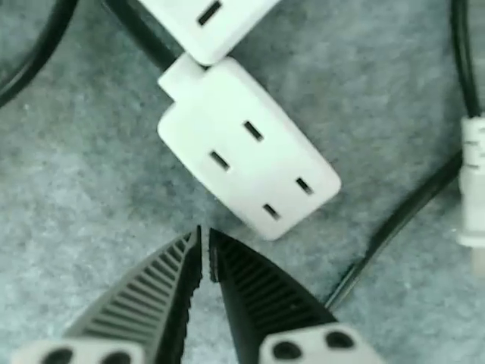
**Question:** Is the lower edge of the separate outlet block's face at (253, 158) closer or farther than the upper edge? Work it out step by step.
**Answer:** Normal (right, down, forward): [-0.03, 0.35, -0.93]
Result: farther

